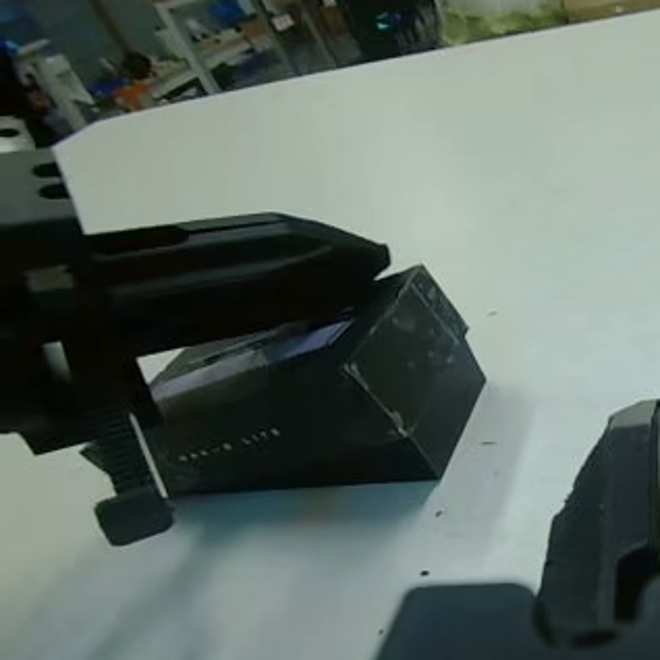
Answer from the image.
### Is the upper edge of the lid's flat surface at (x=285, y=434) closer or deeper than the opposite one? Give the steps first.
Normal (right, down, forward): x=-0.46, y=0.53, z=-0.71
Result: Closer.

